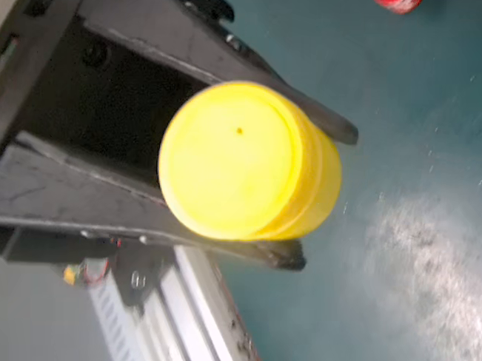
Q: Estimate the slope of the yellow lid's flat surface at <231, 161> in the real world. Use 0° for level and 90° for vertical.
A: 23°
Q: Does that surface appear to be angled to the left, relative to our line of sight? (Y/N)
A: Y
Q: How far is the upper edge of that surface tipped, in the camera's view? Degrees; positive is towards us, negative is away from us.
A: -10
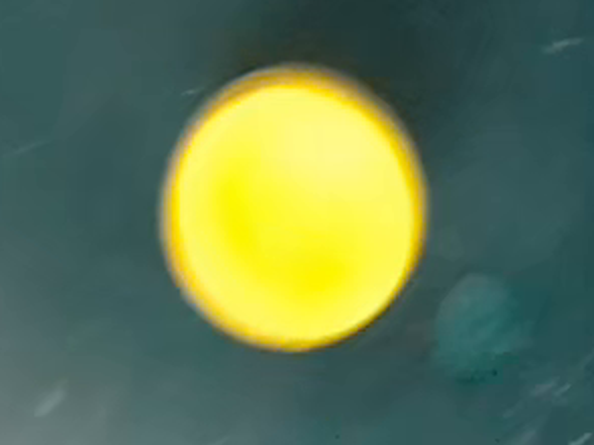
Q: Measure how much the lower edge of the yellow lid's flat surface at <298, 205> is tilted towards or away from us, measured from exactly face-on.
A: away from us by 2°
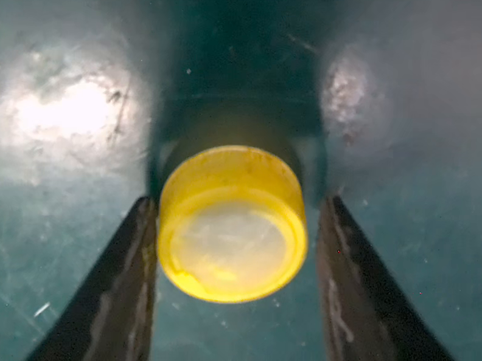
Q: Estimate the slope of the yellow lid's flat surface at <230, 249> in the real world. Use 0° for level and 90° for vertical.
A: 7°
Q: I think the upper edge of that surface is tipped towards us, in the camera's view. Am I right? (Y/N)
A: Y
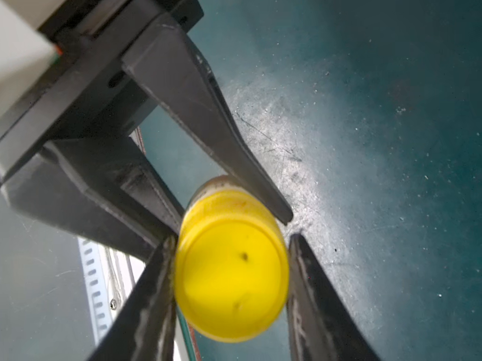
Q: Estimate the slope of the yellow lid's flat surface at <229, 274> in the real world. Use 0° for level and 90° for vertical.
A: 35°
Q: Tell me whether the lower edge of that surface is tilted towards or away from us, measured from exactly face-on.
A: away from us
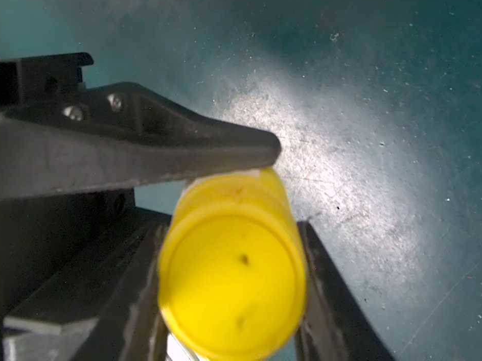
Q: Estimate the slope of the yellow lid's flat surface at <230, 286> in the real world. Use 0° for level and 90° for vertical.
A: 27°
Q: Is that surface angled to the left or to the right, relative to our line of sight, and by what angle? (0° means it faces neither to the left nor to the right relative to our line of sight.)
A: to the left by 3°
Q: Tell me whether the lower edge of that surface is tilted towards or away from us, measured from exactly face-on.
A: away from us
